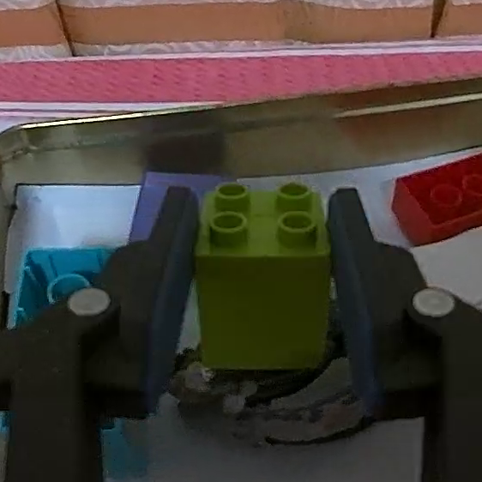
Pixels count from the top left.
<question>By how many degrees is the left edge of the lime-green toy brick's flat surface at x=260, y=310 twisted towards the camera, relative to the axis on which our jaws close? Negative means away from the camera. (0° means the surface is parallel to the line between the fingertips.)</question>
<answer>-3</answer>
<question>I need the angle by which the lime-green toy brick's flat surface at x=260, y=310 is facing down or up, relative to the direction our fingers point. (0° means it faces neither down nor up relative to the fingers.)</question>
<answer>6 deg down</answer>
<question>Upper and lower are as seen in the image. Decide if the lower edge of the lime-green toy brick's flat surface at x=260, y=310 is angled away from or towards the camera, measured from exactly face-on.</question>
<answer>Away</answer>
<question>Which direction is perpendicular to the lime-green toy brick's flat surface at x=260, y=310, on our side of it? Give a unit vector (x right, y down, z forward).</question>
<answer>[-0.07, 0.64, -0.76]</answer>
